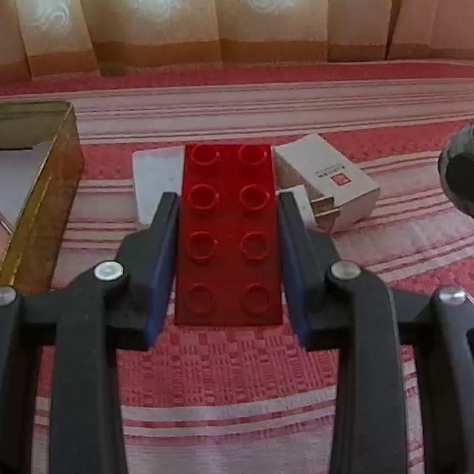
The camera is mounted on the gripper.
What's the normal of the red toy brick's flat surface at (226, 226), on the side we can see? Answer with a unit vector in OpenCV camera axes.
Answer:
[0.02, -0.30, -0.95]
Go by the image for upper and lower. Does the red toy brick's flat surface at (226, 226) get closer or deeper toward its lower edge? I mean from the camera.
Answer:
Closer
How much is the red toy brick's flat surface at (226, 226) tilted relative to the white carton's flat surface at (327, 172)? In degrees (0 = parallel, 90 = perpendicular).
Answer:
25 degrees
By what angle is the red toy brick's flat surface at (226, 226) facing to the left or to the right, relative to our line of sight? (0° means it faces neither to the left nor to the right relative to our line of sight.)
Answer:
0 degrees
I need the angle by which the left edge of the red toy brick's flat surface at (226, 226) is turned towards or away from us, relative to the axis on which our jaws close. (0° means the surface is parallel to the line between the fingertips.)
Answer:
Away from us by 1 degree
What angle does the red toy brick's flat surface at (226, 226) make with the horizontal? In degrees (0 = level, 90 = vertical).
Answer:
25 degrees
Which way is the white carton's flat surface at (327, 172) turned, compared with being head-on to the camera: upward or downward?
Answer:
Upward
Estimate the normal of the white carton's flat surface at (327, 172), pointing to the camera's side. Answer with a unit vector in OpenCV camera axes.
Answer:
[0.00, -0.67, -0.74]
